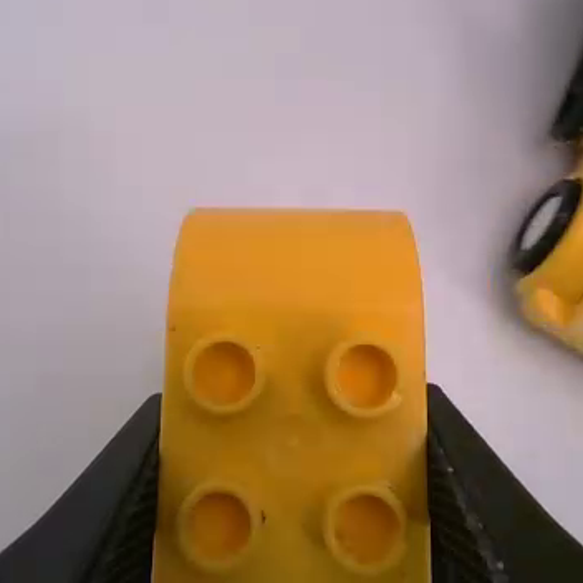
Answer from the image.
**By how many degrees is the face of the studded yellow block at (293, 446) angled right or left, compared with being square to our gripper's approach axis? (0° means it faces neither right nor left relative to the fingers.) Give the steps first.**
Normal (right, down, forward): x=0.03, y=-0.13, z=-0.99
Fingers: x=0.00, y=-0.57, z=0.82
Result: right by 2 degrees

